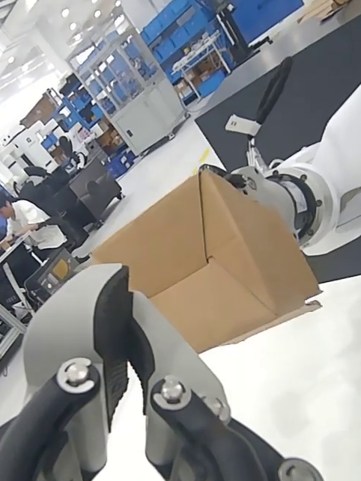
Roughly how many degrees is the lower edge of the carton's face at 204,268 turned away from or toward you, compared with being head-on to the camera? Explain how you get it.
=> Normal (right, down, forward): (-0.38, -0.13, -0.91)
Result: 4 degrees toward
